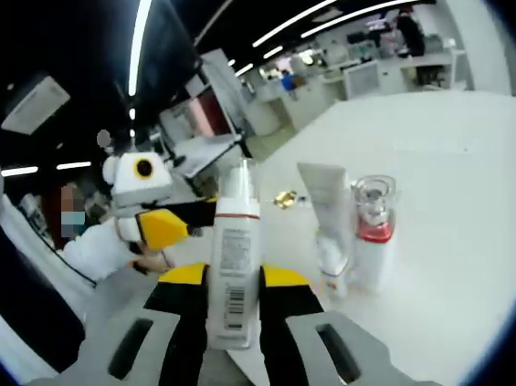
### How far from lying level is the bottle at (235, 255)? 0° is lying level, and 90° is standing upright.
33°

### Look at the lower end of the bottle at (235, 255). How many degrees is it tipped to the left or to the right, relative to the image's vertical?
2° left

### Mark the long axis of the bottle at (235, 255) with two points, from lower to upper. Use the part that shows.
(231, 349) and (238, 159)

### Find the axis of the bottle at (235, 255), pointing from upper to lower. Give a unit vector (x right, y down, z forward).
(0.01, 0.92, -0.39)

